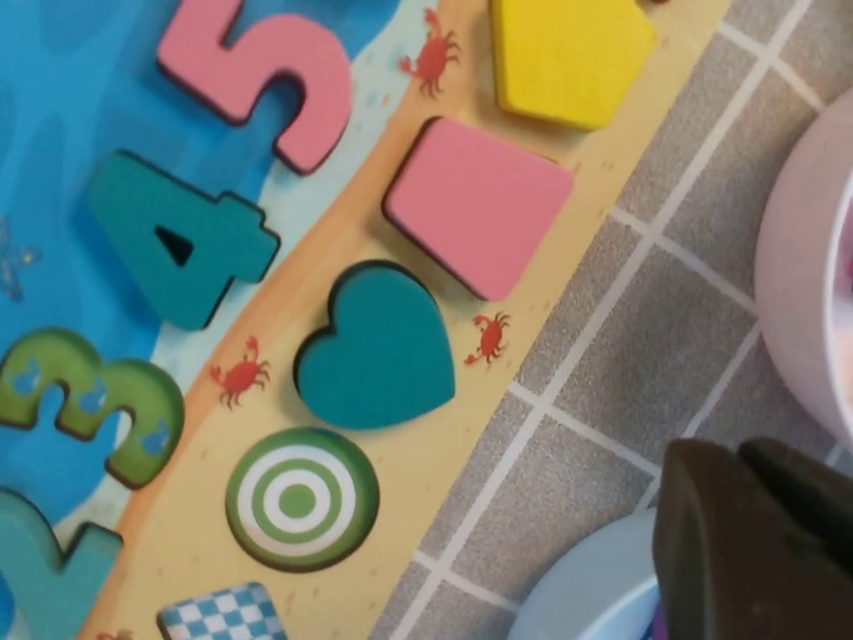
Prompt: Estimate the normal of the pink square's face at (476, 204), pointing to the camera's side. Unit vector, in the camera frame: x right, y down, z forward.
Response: [0.13, 0.14, -0.98]

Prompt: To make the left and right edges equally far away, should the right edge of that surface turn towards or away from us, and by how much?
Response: Turn it 11 degrees towards us

